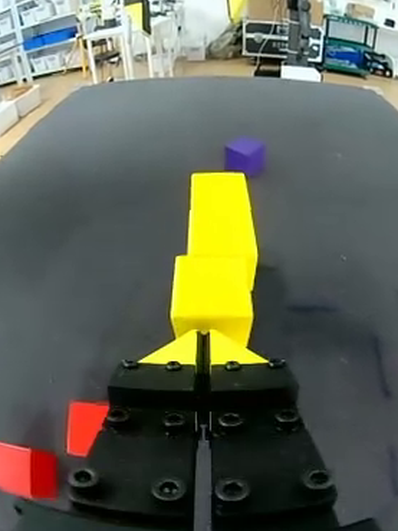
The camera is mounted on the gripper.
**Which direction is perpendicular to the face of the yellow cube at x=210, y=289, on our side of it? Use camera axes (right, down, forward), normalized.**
[-0.08, -0.67, -0.74]

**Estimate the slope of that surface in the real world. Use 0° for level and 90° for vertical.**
4°

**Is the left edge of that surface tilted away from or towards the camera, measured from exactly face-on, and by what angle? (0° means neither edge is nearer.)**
4° away

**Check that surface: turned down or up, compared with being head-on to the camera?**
up

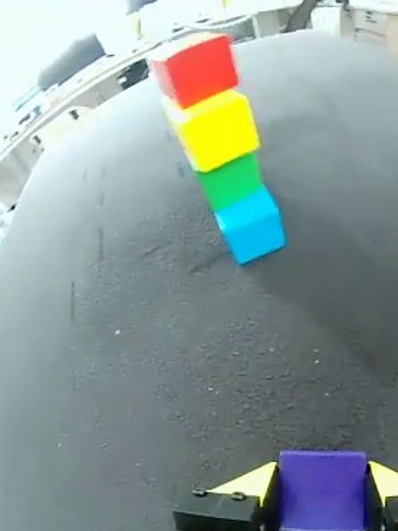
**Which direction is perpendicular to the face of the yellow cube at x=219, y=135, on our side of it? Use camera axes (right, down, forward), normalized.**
[0.28, 0.56, -0.78]

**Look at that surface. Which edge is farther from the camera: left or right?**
right

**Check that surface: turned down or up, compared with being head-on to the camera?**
down

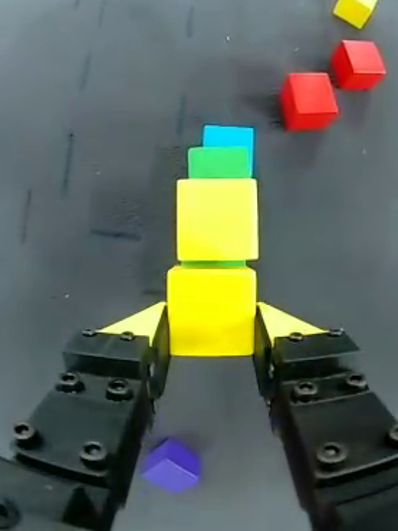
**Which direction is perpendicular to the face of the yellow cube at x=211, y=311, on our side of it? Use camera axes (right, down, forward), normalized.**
[-0.12, 0.03, -0.99]

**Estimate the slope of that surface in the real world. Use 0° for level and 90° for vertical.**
5°

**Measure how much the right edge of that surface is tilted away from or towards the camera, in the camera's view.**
4° towards

